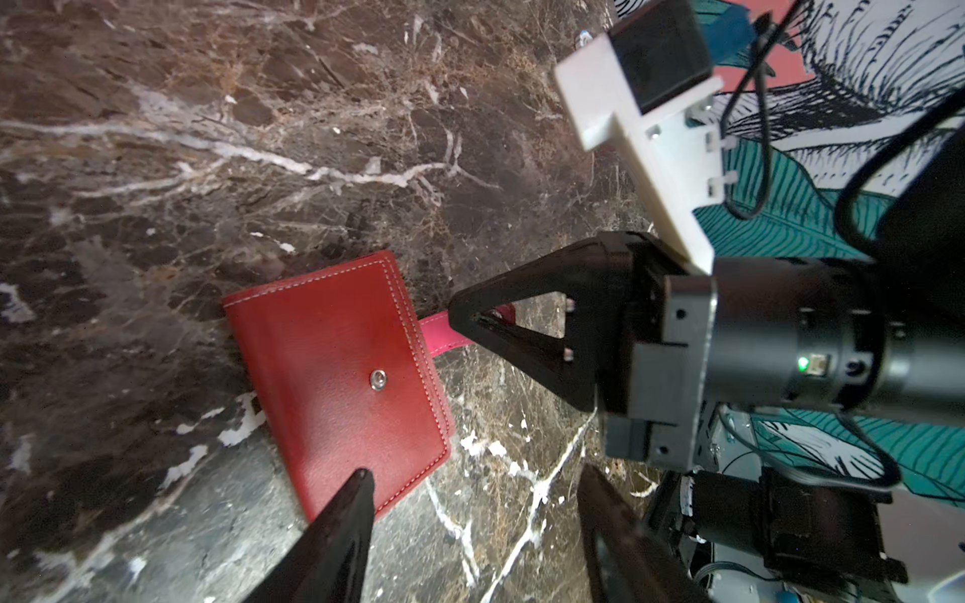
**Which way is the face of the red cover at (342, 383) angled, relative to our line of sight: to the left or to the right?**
To the right.

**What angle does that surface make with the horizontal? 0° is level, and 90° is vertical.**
1 deg.

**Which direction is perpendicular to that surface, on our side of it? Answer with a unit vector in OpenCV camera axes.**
[0.64, -0.14, -0.75]

